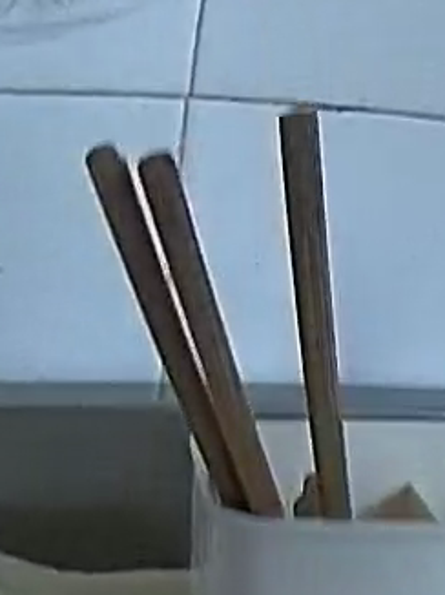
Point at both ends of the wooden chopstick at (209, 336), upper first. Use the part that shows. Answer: (152, 153) and (272, 519)
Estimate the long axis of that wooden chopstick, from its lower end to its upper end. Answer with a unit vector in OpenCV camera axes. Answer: x=-0.25, y=-0.79, z=-0.56
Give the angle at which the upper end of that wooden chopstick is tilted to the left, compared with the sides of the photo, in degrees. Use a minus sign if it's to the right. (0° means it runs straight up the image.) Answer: 18
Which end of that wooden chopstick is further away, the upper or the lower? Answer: the lower end
